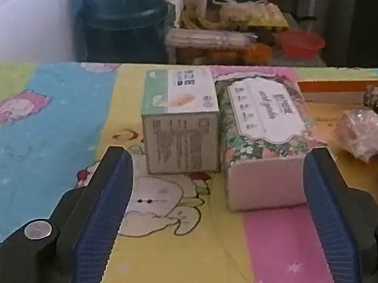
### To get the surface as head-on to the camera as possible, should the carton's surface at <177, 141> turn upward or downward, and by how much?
Turn it up by 34°.

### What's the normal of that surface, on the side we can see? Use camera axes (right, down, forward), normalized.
(0.04, 0.56, -0.83)

